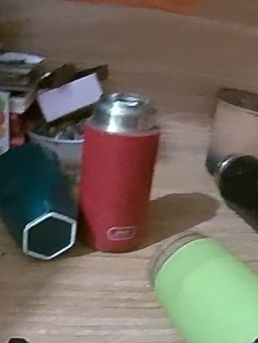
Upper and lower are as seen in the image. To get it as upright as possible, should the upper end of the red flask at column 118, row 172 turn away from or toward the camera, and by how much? Turn it 2 degrees toward the camera.
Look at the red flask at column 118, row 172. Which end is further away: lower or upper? Lower.
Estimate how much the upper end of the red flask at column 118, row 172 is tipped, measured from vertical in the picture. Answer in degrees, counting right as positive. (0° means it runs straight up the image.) 7
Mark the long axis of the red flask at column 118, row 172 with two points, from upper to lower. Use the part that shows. column 129, row 94 and column 109, row 252
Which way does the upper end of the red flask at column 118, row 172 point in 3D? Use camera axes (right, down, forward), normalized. [0.13, -0.93, -0.33]
